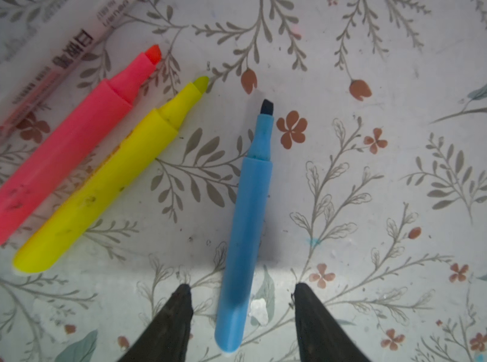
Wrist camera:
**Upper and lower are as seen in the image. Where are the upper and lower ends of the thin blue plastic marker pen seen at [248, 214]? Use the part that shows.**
[267, 100] and [224, 352]

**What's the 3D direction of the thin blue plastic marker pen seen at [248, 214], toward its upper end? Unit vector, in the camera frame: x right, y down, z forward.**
x=0.17, y=-0.98, z=-0.11

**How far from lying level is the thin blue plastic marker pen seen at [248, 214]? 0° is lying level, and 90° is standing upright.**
2°

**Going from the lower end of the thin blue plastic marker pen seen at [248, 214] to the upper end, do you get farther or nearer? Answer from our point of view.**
nearer

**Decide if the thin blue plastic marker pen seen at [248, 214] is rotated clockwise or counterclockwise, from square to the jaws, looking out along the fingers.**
CW

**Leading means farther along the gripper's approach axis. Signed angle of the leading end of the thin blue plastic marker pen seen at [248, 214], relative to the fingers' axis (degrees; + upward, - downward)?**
69

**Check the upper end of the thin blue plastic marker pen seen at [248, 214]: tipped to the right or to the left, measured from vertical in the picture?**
right

